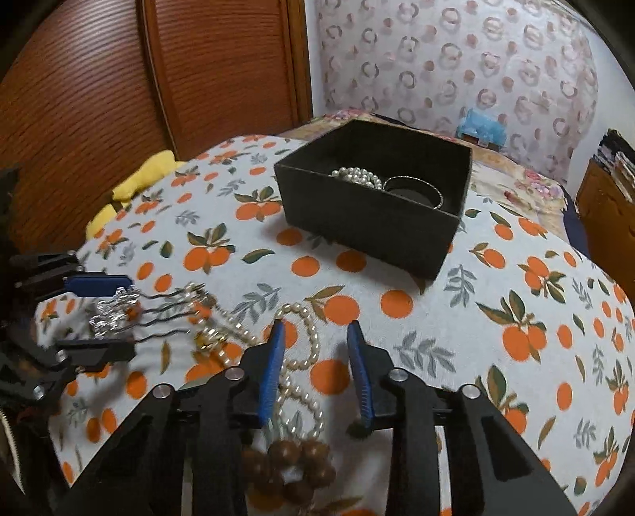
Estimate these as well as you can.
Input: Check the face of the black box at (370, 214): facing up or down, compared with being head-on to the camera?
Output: Down
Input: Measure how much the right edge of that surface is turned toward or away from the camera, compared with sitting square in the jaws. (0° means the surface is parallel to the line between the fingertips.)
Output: 33° toward
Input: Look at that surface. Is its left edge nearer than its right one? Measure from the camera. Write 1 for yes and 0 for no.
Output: 0
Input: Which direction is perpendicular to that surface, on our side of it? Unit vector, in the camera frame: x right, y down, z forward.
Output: [-0.55, 0.66, -0.51]
